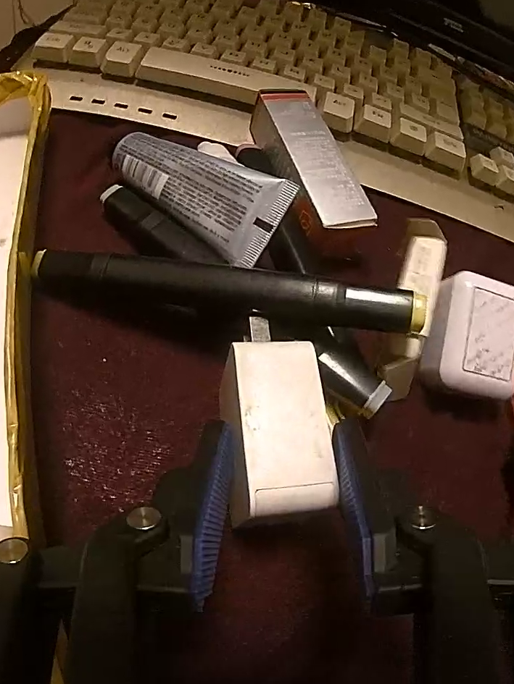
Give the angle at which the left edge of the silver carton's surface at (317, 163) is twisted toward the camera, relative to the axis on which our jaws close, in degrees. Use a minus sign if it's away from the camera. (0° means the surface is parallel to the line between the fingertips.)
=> 11
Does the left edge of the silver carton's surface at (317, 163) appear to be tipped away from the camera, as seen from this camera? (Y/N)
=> N
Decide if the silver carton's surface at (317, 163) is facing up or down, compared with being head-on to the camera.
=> Up
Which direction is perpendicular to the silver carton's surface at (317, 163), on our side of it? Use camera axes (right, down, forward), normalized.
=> (0.15, -0.36, -0.92)
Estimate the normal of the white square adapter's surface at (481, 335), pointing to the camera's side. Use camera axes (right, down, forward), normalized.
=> (0.02, -0.18, -0.98)
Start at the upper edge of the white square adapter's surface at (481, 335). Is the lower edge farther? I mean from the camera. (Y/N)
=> N
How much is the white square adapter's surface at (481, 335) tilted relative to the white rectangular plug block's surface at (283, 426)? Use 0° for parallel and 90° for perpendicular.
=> 18°
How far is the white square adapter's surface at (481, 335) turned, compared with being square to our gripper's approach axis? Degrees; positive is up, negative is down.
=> 28
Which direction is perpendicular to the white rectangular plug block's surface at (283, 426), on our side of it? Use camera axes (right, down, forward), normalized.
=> (0.13, -0.45, -0.88)
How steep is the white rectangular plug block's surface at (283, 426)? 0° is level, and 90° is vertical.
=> 4°
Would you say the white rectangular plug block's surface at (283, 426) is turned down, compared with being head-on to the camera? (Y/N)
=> N
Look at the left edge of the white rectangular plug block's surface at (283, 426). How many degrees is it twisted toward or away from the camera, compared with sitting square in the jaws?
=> 9° toward the camera
